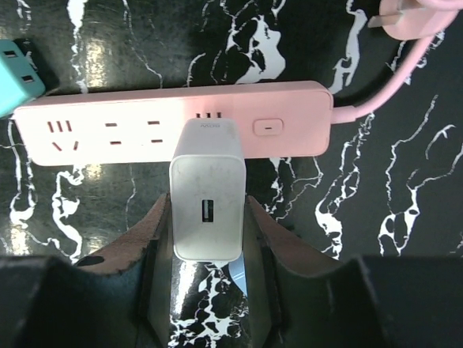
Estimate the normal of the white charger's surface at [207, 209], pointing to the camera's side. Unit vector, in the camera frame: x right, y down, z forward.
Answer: x=0.03, y=0.37, z=-0.93
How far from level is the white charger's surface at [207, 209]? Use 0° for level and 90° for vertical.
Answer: 5 degrees
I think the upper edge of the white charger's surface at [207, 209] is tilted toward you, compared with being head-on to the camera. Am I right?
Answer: yes
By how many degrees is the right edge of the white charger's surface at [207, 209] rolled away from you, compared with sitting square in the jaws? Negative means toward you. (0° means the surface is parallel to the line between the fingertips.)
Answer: -1
